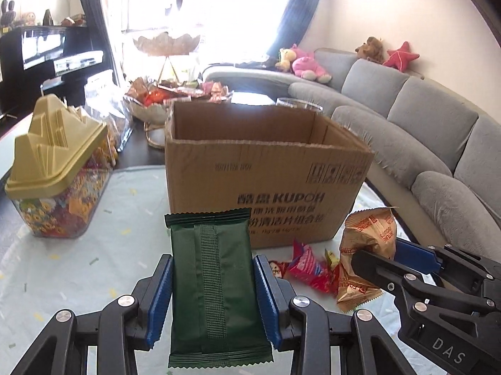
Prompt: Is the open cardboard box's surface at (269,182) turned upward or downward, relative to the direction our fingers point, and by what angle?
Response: 26° down.

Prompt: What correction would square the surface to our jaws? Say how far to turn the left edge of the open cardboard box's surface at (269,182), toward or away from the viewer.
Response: Turn it 6° away from the viewer.

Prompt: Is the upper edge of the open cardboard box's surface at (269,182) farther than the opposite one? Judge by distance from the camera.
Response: No.

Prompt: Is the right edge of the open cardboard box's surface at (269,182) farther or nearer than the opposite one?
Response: Farther.

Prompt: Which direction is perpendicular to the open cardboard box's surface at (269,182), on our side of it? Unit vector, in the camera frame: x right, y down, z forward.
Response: x=0.24, y=0.60, z=-0.77

